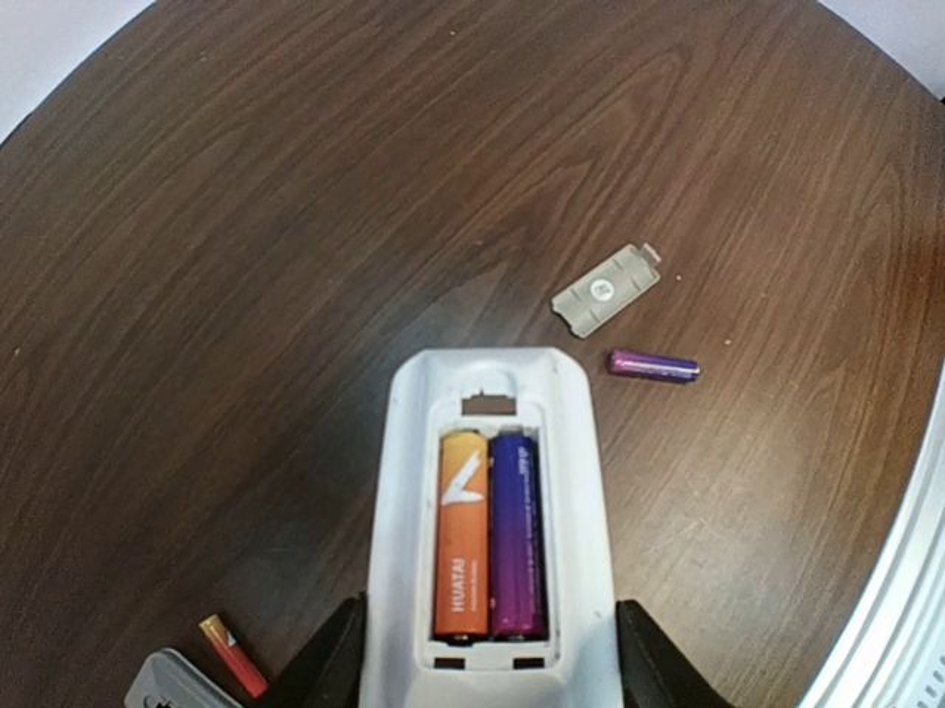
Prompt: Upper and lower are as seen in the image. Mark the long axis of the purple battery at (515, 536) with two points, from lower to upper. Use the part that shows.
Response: (518, 639) and (511, 433)

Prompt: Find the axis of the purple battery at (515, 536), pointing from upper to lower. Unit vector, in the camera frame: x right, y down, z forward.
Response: (-0.01, 0.76, -0.65)

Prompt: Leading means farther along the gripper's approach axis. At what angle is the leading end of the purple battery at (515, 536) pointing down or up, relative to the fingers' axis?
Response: Up by 27 degrees.

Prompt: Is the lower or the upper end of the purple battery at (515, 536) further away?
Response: The upper end.

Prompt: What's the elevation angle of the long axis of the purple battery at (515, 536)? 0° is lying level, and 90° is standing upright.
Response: 24 degrees.

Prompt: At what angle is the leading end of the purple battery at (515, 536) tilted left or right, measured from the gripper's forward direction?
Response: Left by 1 degree.

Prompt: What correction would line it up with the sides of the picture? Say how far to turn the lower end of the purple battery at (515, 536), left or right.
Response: Turn it left by 2 degrees.

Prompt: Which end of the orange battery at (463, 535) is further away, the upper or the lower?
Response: The upper end.

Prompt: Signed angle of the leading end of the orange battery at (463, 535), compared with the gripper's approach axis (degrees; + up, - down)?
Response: 27

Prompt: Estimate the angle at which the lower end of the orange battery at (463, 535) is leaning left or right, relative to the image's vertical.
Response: Left by 2 degrees.

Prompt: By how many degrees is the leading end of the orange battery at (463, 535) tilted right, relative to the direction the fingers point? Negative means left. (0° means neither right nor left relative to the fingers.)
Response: 0

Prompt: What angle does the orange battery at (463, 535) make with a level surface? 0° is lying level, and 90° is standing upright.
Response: 24 degrees.

